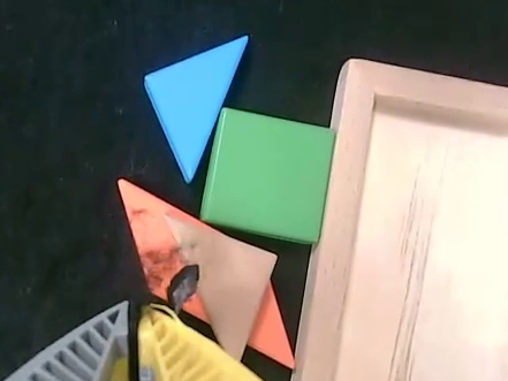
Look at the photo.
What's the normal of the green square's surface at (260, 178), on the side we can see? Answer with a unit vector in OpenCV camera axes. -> (0.24, -0.12, -0.96)
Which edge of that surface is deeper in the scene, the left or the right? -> The right edge
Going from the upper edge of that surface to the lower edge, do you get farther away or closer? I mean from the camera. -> Closer
